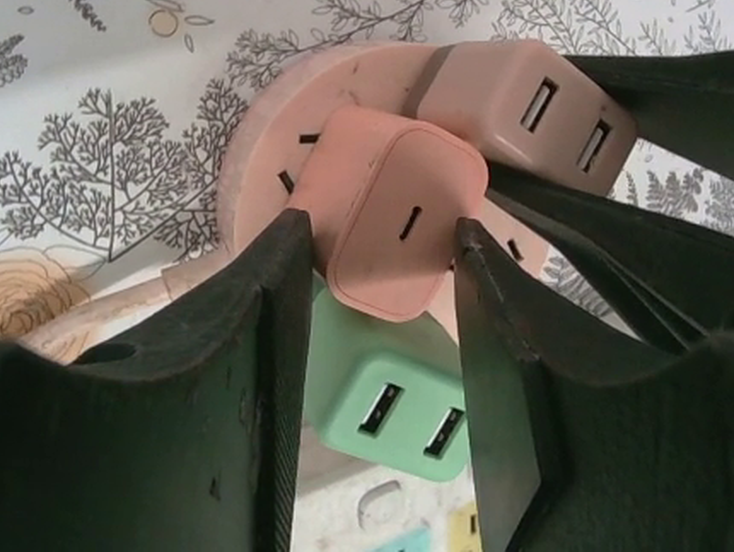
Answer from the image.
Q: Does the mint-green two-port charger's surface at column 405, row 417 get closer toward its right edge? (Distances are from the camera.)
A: Nope.
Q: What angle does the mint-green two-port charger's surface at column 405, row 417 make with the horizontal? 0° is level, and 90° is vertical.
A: 12°.
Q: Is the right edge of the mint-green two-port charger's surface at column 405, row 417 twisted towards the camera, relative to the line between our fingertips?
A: Nope.
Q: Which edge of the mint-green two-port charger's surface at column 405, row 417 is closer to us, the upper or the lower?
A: The upper edge.
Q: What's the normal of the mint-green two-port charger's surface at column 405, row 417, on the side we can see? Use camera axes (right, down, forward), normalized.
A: (0.29, 0.42, -0.86)
